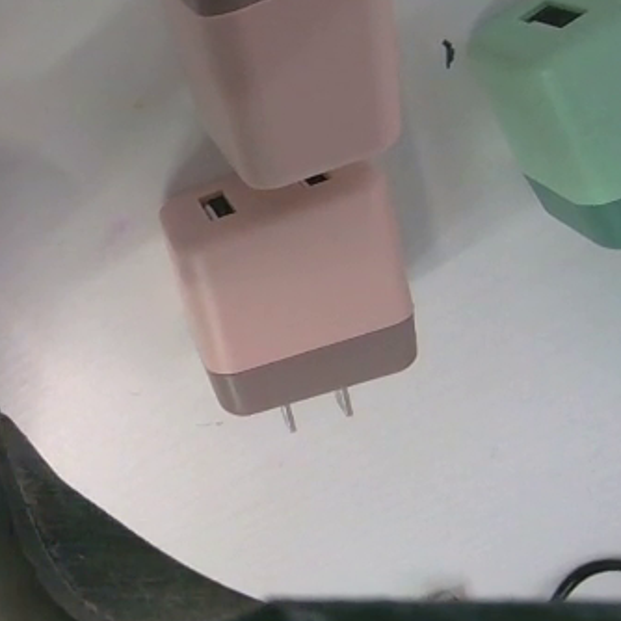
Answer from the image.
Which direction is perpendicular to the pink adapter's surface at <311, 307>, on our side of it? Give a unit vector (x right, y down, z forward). (0.31, 0.47, -0.83)
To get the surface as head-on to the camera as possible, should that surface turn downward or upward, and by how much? turn it 30 deg up
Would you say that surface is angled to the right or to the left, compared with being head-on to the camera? right
